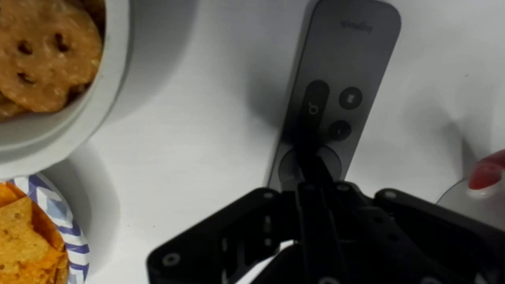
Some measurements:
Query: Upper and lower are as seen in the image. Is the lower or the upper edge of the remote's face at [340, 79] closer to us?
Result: upper
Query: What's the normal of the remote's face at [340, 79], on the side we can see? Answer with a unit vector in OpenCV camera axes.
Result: x=0.02, y=0.41, z=-0.91
